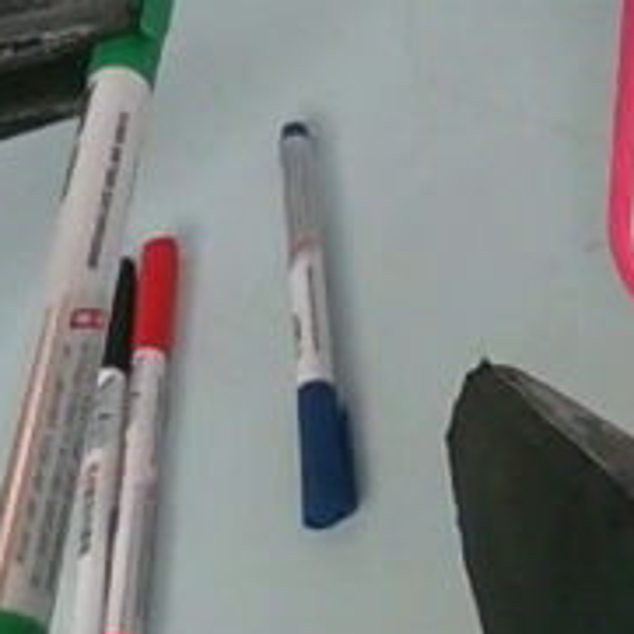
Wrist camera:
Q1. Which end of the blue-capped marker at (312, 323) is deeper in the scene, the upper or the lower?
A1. the upper end

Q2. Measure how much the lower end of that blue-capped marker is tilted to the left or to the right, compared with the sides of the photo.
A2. 6° to the right

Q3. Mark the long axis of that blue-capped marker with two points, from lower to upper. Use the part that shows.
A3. (332, 526) and (292, 124)

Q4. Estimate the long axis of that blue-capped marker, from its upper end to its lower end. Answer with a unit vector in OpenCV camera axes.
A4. [0.08, 0.78, -0.62]

